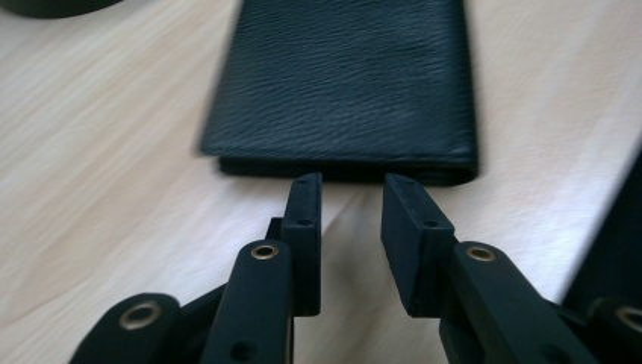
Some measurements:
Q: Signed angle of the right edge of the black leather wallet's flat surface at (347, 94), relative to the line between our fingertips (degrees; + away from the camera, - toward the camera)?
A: -6
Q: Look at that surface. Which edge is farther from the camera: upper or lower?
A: The upper edge
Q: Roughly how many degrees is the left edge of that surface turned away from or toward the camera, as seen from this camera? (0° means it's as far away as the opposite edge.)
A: Away from the camera by 3 deg
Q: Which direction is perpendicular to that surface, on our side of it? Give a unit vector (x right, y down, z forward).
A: (-0.10, -0.42, -0.90)
